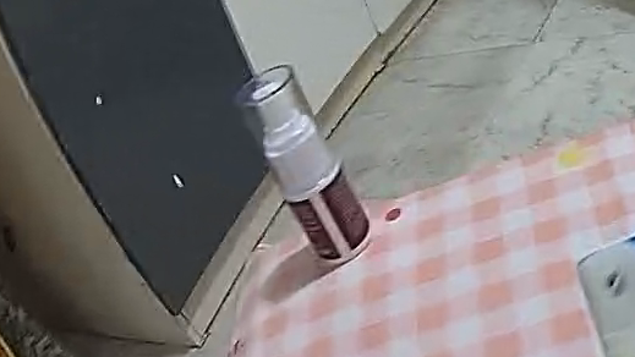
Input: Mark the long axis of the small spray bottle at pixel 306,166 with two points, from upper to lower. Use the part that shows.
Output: 260,74 and 356,256
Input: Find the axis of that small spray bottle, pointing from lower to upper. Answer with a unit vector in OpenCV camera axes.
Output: [-0.48, -0.82, -0.31]
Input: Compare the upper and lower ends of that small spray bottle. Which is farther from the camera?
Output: lower
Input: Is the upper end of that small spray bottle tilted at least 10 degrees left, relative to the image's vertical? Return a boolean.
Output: true
